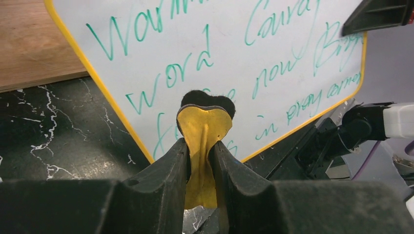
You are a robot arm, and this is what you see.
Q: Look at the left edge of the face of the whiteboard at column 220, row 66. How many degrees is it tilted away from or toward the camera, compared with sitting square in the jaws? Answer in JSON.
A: {"direction": "toward", "degrees": 22}
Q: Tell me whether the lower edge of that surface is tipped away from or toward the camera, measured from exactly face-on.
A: away
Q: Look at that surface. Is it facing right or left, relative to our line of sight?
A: right
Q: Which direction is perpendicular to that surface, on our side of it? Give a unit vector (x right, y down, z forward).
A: [0.38, 0.40, -0.83]
